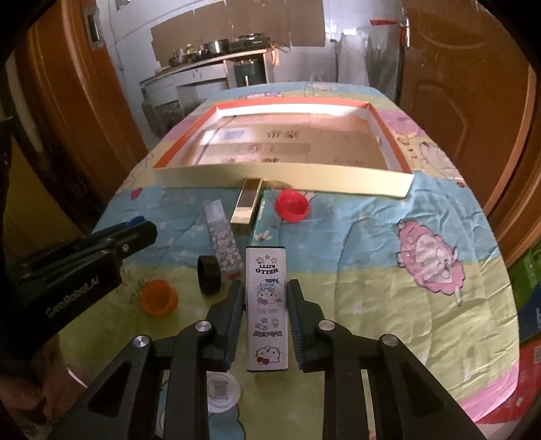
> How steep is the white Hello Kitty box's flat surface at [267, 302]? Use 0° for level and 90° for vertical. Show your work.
Normal (right, down, forward): [0.05, -0.52, -0.85]
Up: [-0.11, -0.65, -0.76]
Result: 13 degrees.
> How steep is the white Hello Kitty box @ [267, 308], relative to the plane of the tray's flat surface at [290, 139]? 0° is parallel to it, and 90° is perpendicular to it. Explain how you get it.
Ends: lower [270, 371]; upper [264, 245]
Axis, upper to lower (right, down, forward): [0.06, 0.85, -0.53]
Other normal: [-0.10, -0.63, -0.77]
Result: 7 degrees.
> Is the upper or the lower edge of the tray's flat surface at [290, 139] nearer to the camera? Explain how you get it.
Normal (right, down, forward): [-0.10, -0.63, -0.77]
Result: Lower.
